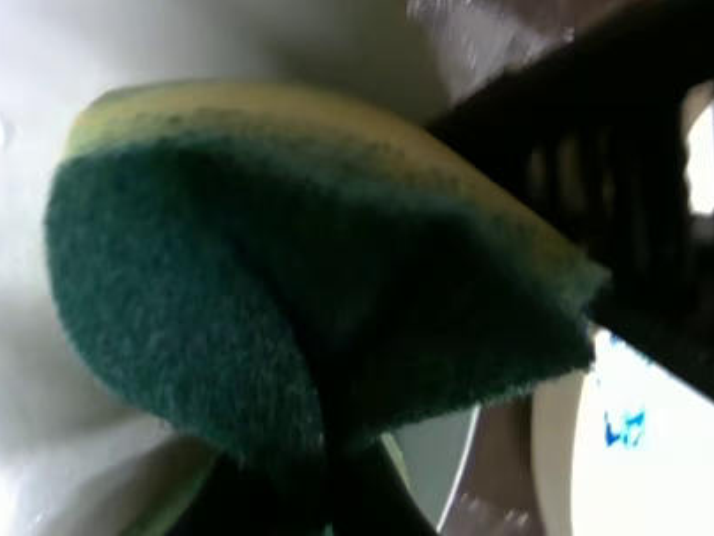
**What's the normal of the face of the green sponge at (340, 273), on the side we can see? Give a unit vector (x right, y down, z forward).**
[0.12, 0.26, -0.96]

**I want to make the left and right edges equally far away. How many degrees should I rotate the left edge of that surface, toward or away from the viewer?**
Turn it 6 degrees away from the viewer

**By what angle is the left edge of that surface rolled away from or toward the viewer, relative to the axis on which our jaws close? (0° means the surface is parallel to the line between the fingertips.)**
2 degrees toward

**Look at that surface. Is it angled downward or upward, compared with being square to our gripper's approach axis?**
Up

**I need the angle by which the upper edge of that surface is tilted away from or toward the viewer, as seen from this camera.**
16 degrees toward

